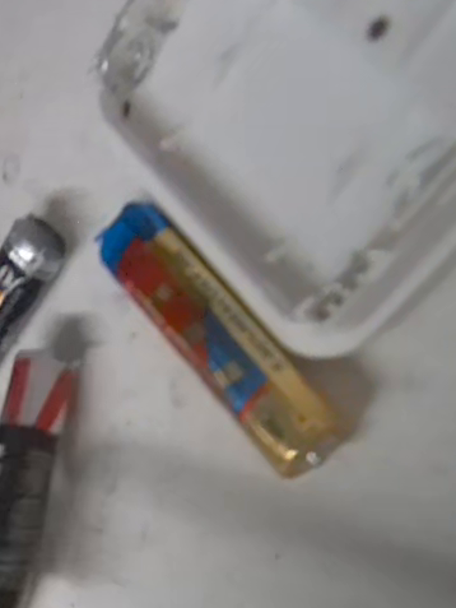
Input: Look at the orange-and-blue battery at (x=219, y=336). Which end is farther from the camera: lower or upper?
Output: the upper end
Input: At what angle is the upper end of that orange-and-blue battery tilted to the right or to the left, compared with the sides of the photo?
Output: 40° to the left
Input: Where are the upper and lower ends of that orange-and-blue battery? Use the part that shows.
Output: (x=117, y=214) and (x=321, y=459)
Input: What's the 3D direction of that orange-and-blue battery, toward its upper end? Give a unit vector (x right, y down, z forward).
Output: x=-0.61, y=-0.67, z=0.41
